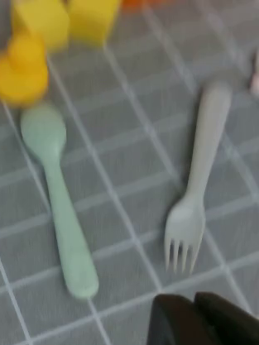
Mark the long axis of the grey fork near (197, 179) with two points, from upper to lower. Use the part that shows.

(222, 81) and (173, 271)

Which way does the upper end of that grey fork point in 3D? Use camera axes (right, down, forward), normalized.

(0.24, -0.85, 0.47)

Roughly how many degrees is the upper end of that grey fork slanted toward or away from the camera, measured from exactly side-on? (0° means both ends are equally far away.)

away from the camera by 30 deg

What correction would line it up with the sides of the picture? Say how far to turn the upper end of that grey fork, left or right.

turn it left by 14 deg

